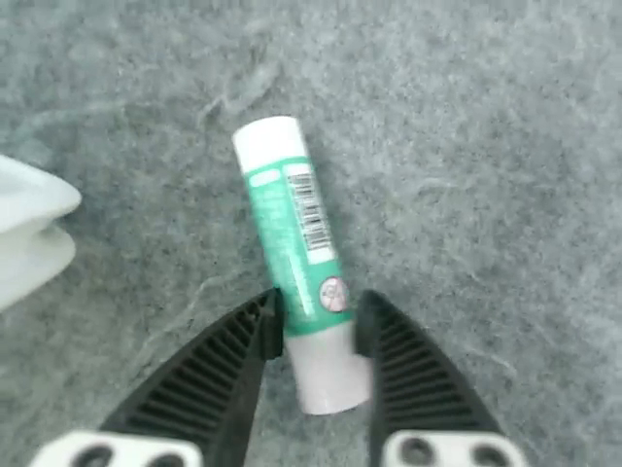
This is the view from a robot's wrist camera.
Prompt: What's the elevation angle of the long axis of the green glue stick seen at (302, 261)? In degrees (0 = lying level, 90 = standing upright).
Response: 5°.

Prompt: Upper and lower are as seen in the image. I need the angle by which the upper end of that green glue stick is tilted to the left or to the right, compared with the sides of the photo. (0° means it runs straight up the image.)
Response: 16° to the left.

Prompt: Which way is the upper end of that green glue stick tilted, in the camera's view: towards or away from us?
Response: Away from us.

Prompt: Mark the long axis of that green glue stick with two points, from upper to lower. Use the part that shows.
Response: (262, 118) and (343, 410)

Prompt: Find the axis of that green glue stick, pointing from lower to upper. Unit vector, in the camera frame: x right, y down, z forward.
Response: [-0.27, -0.94, 0.19]

